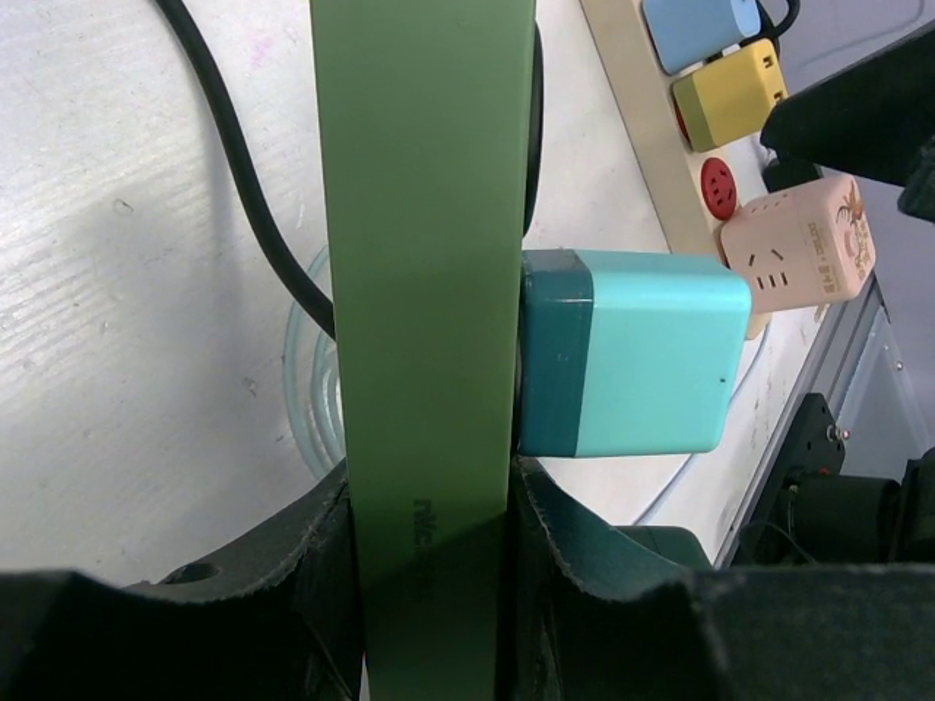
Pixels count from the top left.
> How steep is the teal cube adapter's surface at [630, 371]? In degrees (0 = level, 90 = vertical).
42°.
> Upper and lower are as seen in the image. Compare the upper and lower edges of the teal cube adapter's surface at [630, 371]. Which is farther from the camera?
Lower.
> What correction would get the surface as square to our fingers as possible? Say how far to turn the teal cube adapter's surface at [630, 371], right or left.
Turn it 3° left.
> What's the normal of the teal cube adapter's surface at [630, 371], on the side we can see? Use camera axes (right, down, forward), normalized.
(0.04, 0.33, -0.94)
